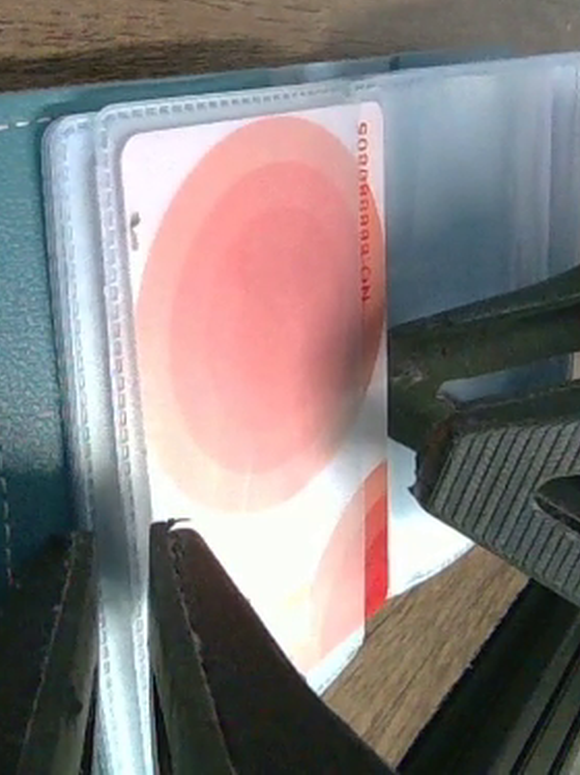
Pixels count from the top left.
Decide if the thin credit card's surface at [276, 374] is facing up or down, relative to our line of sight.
down
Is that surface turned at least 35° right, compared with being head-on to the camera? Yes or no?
yes
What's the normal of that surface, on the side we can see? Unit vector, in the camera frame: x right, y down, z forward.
[0.82, 0.18, -0.55]
